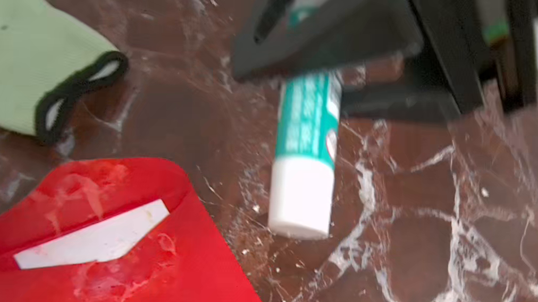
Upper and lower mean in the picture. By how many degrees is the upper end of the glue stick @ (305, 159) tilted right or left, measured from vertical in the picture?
right by 6 degrees

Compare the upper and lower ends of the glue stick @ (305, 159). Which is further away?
the upper end

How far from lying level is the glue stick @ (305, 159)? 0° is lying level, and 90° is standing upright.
21 degrees

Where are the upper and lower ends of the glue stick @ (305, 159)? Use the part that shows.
(314, 67) and (296, 238)

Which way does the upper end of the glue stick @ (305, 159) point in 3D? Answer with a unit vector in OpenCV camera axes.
x=0.15, y=-0.93, z=0.34

